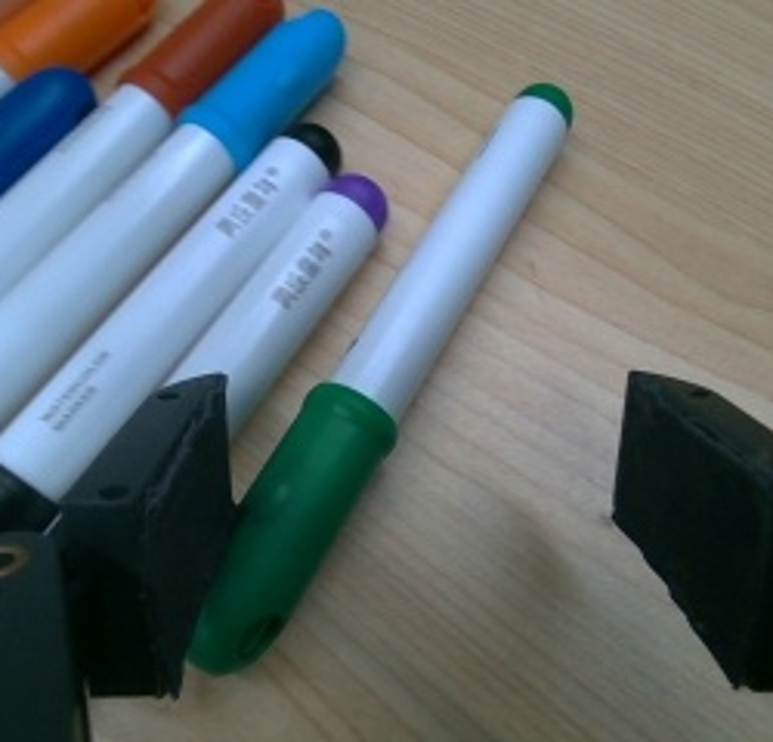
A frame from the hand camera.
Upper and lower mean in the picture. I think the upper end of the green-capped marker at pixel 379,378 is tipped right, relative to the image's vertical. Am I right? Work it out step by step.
Ends: upper 556,87; lower 202,669
Result: Yep
